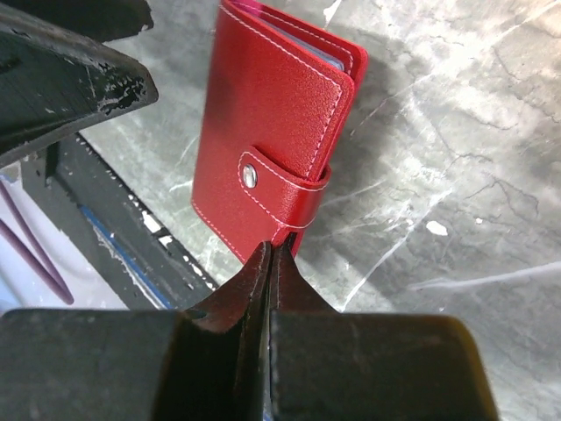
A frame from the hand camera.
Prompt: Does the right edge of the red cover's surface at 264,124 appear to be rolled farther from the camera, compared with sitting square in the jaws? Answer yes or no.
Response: No.

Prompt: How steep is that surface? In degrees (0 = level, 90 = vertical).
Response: 15°.

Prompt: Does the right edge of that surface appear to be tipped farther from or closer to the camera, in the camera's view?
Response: Closer to the camera.

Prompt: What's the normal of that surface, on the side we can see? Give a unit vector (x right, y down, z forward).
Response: [-0.74, 0.25, -0.63]

